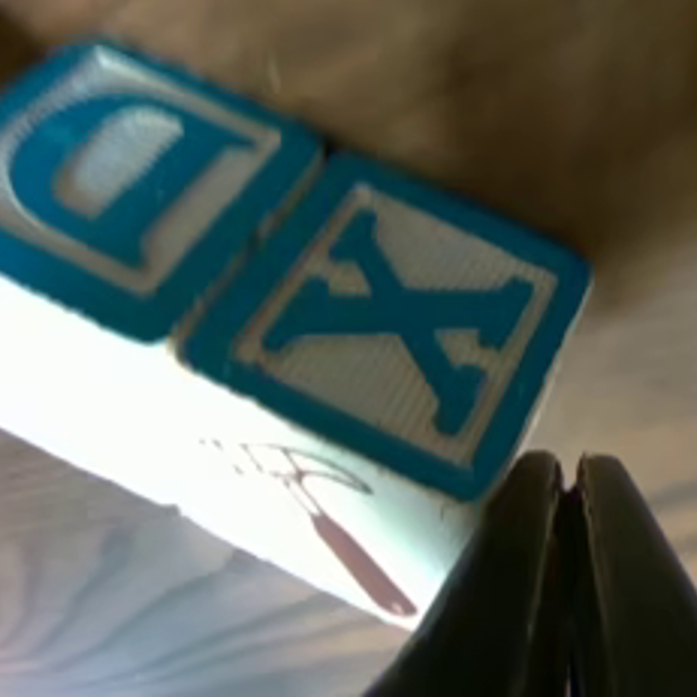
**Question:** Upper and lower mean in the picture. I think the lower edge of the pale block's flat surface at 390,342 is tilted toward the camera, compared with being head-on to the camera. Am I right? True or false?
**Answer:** True.

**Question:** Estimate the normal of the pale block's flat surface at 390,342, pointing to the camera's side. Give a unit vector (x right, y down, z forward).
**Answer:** x=0.07, y=-0.50, z=-0.86

